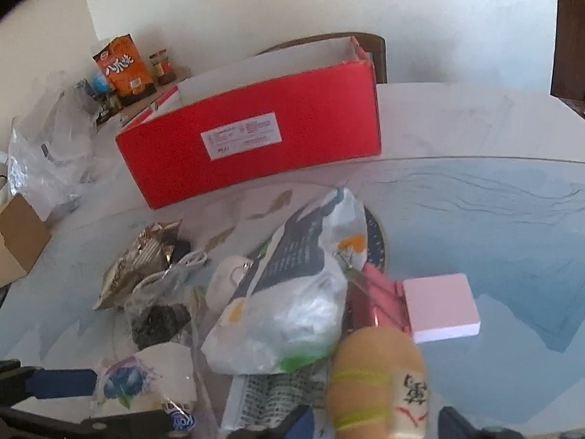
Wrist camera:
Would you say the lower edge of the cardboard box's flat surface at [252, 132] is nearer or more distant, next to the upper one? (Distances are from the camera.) More distant
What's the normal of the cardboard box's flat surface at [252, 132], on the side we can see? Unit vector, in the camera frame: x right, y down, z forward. x=-0.03, y=0.64, z=-0.77
